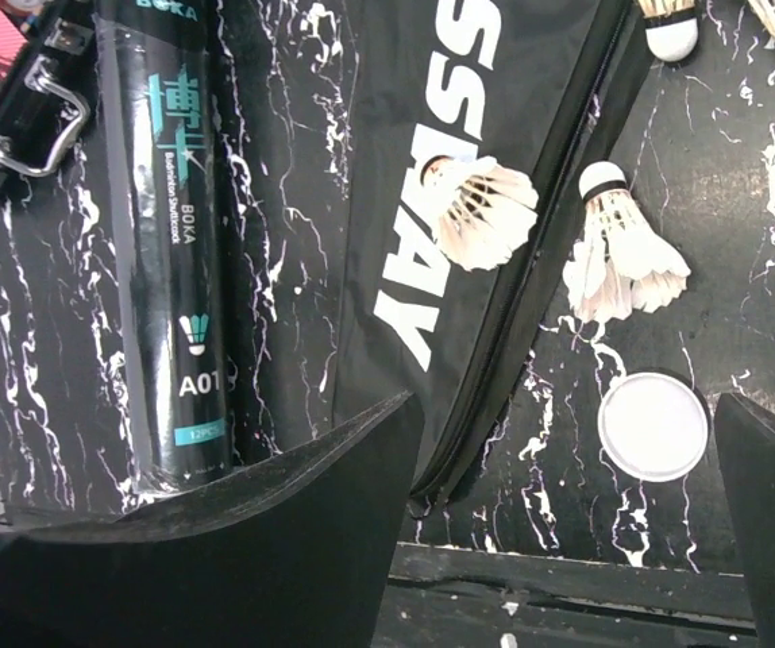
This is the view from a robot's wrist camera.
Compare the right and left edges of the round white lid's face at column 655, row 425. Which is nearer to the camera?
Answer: Right
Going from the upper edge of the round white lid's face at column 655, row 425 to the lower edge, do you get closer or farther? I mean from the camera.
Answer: Farther
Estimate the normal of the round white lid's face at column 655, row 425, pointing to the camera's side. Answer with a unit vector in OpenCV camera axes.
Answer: [-0.63, 0.11, -0.77]
